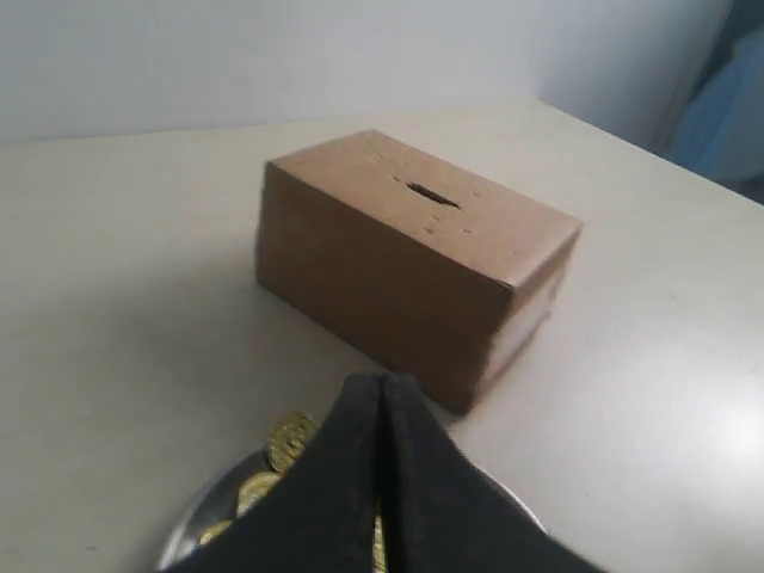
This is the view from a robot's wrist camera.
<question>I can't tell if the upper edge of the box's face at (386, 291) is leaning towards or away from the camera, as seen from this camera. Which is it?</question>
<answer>Towards.</answer>
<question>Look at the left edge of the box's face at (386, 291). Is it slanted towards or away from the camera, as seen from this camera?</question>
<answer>Away.</answer>
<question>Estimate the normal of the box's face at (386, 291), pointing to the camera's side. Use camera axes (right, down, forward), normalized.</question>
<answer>[-0.58, 0.37, -0.73]</answer>
